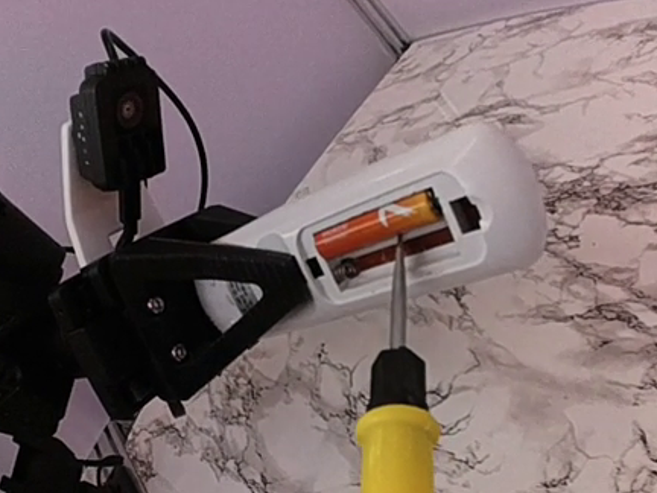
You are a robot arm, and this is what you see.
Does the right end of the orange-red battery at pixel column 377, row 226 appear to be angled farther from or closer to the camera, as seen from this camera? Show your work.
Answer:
Ends: right column 437, row 204; left column 317, row 249
Axis, left to right (right, down, forward): [0.76, -0.30, -0.57]
Result: Closer to the camera.
